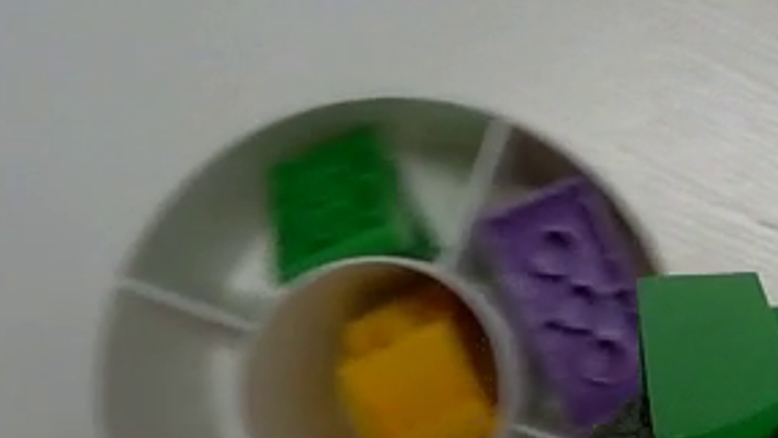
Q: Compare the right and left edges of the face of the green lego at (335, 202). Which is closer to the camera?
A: right
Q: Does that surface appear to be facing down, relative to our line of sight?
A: no
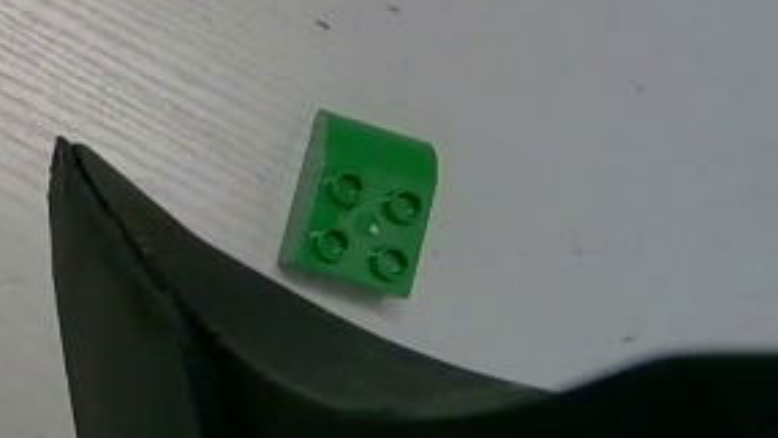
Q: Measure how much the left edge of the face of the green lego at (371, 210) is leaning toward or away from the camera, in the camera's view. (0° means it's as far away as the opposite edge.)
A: 15 degrees toward
